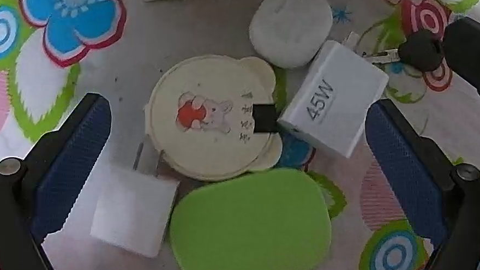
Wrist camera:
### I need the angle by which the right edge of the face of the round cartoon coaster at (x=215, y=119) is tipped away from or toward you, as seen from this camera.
0 degrees

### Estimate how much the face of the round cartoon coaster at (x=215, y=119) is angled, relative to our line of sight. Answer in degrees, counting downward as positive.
-5

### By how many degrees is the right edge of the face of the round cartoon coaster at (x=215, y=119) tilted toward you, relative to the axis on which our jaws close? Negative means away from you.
-3

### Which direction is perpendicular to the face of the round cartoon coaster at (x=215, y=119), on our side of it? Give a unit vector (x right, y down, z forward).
[0.07, -0.04, -1.00]

